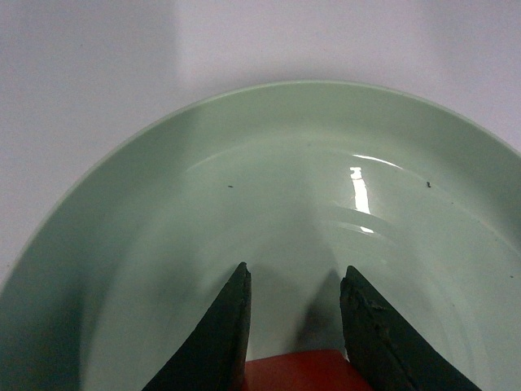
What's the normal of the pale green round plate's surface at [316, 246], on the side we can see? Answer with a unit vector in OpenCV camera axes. (0.05, -0.16, -0.99)
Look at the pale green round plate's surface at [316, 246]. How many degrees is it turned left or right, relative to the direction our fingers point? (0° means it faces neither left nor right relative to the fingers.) 5 degrees right
